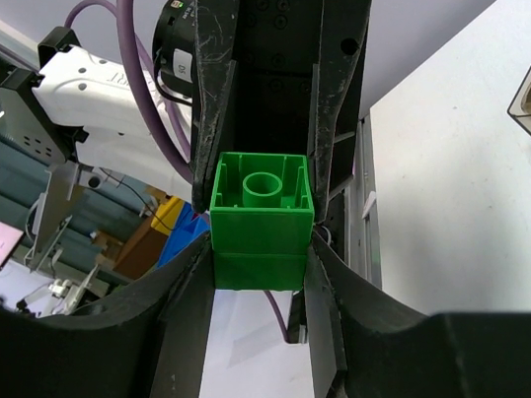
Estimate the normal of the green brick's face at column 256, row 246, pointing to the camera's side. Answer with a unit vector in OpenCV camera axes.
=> x=0.00, y=0.60, z=-0.80
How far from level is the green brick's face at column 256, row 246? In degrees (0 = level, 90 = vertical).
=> 88 degrees
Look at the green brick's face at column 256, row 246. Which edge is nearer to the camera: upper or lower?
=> the upper edge
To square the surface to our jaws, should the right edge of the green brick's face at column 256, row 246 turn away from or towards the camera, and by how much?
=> turn it towards the camera by 2 degrees
